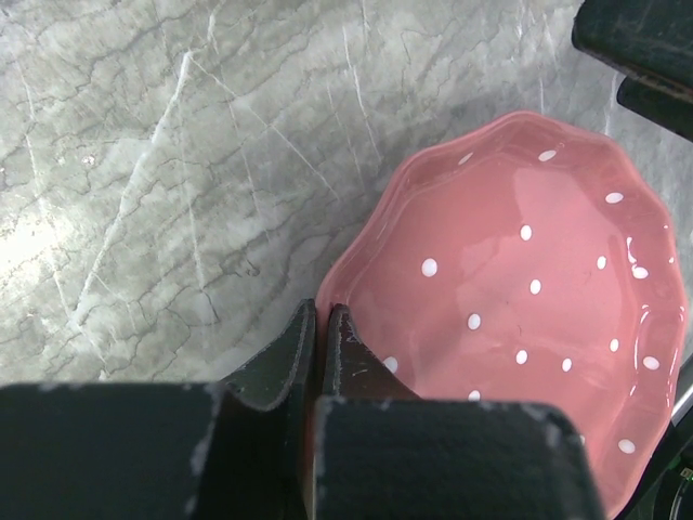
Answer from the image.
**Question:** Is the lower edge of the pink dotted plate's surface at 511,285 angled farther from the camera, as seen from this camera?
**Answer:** Yes

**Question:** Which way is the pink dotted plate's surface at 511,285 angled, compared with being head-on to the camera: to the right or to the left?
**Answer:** To the right

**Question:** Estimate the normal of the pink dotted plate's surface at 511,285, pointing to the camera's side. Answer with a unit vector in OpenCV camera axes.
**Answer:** (0.39, 0.12, -0.91)

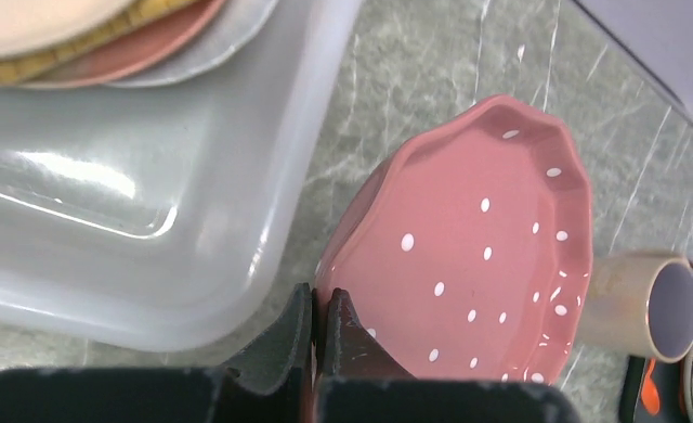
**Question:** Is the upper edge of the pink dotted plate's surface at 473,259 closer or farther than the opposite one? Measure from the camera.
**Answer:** Closer

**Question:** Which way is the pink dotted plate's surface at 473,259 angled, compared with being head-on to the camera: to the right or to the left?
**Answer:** To the right

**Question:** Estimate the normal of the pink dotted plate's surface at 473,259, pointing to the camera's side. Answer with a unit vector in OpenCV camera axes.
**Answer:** (0.48, 0.09, -0.87)

